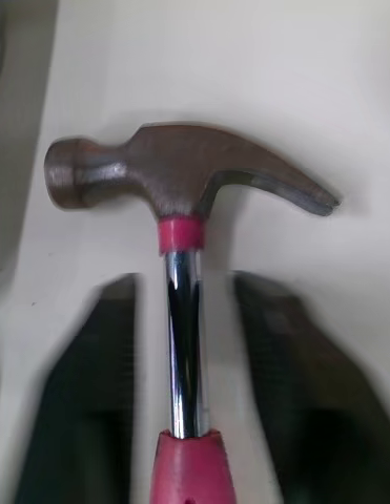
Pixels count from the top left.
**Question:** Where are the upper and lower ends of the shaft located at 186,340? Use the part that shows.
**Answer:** 183,250 and 189,438

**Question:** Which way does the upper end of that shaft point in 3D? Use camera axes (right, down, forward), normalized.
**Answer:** [-0.04, -0.99, 0.13]

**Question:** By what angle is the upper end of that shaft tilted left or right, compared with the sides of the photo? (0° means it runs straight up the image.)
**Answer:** 2 degrees left

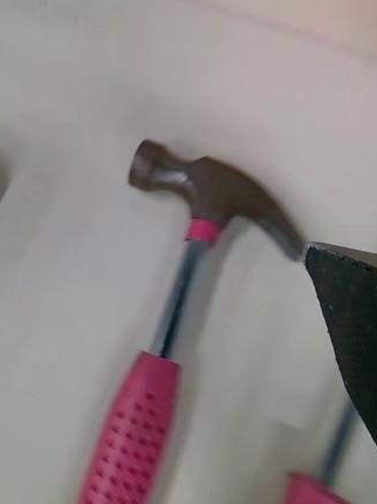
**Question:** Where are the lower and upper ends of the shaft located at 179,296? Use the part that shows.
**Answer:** 158,356 and 199,238

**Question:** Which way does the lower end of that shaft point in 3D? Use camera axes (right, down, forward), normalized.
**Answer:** [-0.32, 0.93, -0.14]

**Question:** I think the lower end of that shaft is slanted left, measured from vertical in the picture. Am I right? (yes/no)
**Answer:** yes

